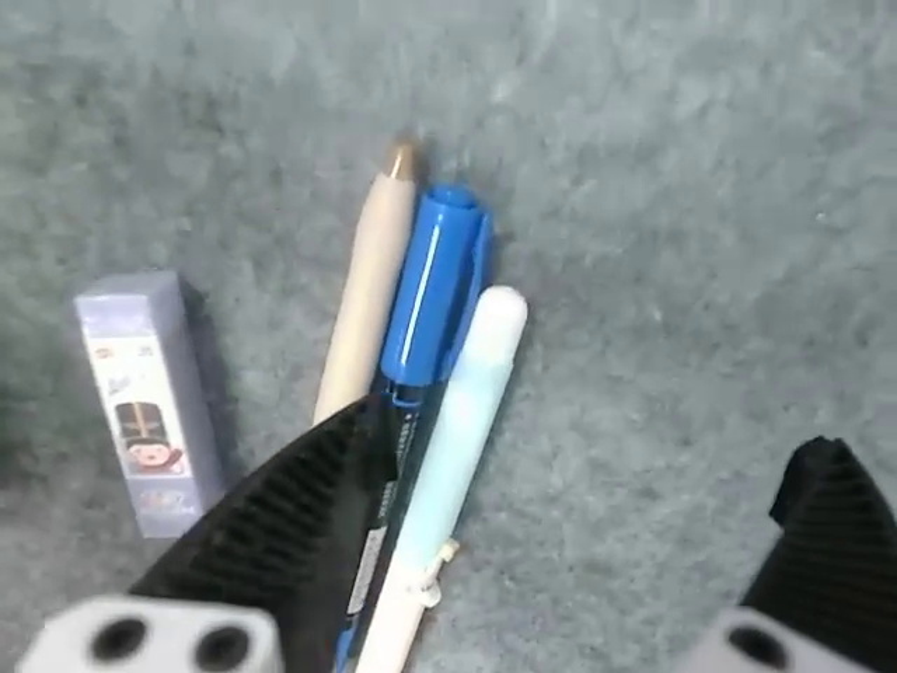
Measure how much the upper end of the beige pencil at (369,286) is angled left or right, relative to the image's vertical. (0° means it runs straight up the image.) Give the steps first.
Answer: Ends: upper (407,141); lower (331,428)
Result: right by 15°
